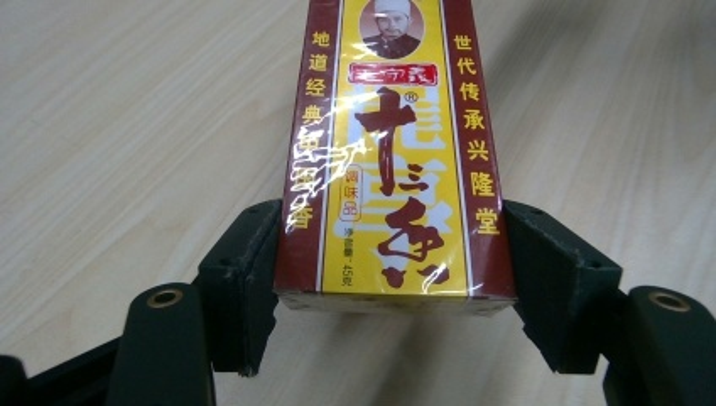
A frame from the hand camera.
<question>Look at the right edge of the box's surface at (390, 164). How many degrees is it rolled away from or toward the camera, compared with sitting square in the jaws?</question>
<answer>0°</answer>
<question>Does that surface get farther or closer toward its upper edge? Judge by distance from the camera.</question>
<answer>farther</answer>
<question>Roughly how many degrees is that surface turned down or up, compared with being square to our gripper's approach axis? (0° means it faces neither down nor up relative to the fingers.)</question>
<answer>42° up</answer>
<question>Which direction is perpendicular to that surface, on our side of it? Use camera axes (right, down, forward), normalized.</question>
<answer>[0.00, -0.41, -0.91]</answer>
